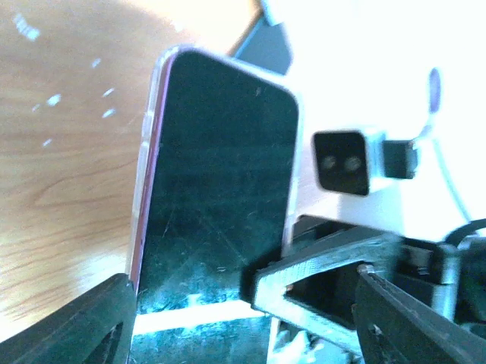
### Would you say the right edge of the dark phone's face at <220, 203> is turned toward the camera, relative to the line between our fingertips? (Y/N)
N

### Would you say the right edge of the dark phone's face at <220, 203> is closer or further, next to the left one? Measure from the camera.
further

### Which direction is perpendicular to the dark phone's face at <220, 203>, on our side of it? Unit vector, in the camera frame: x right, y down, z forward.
(0.54, 0.05, -0.84)

